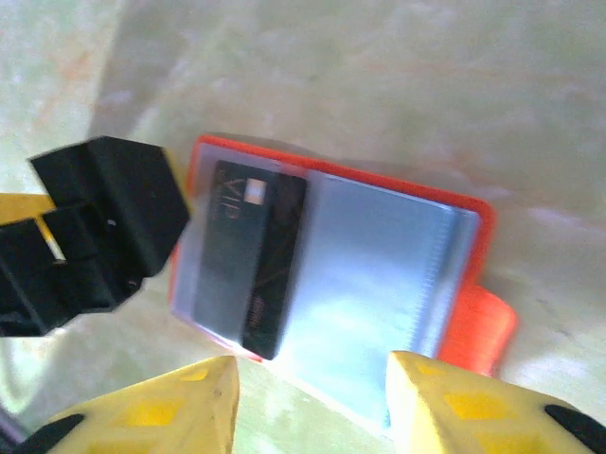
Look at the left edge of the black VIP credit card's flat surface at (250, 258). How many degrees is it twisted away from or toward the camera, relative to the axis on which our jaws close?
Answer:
29° away.
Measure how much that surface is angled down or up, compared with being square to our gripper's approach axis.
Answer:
22° up.
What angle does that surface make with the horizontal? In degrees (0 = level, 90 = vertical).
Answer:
3°.
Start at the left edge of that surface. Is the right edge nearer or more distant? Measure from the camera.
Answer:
Nearer.
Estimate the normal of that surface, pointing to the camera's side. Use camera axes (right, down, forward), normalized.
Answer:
x=-0.50, y=0.06, z=-0.87
